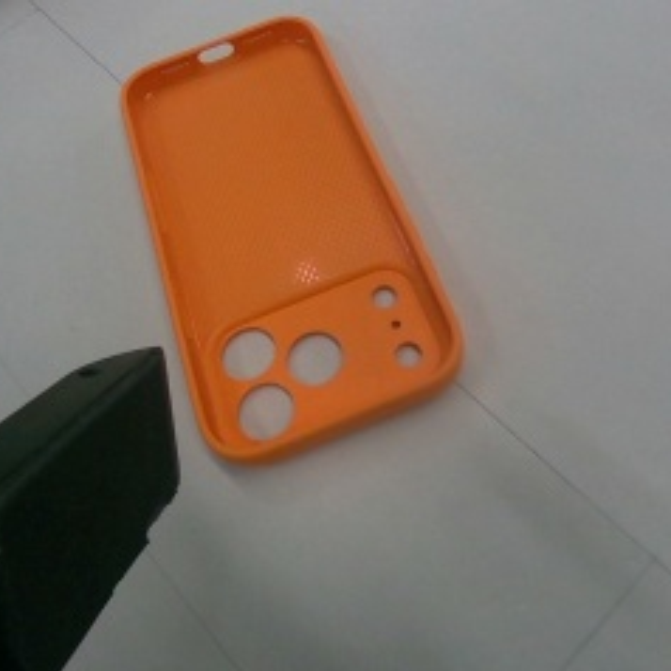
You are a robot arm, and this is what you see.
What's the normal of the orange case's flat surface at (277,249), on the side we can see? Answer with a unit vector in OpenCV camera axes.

x=-0.21, y=-0.37, z=-0.91

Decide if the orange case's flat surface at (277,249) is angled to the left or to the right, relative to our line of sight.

left

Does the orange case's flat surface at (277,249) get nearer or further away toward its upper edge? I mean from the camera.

further away

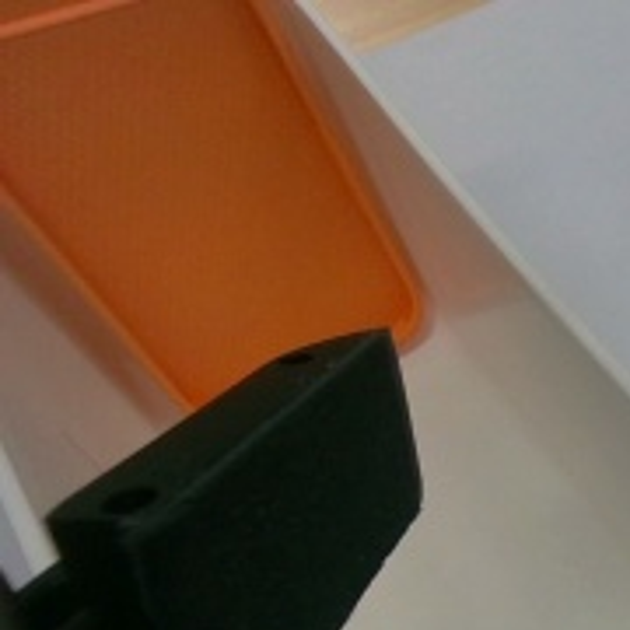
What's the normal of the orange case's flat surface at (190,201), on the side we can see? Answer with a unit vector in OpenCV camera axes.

x=0.14, y=0.28, z=-0.95

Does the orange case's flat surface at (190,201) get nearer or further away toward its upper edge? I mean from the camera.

nearer

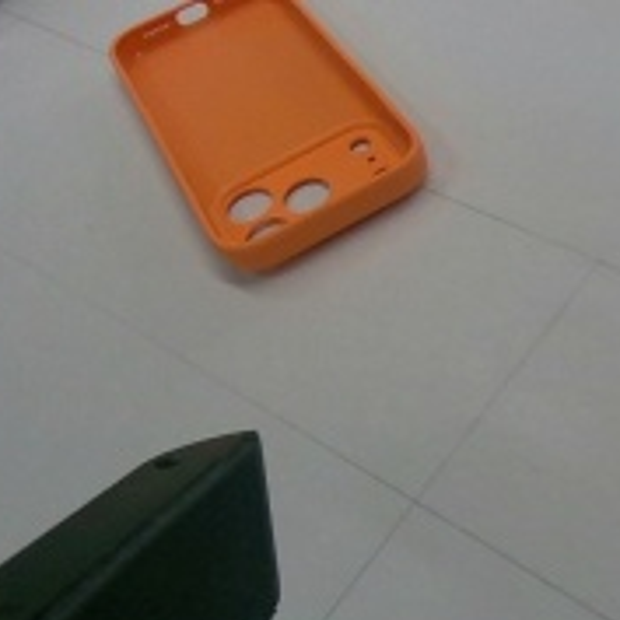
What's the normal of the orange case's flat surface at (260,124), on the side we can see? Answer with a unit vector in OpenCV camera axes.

x=-0.37, y=-0.59, z=-0.72

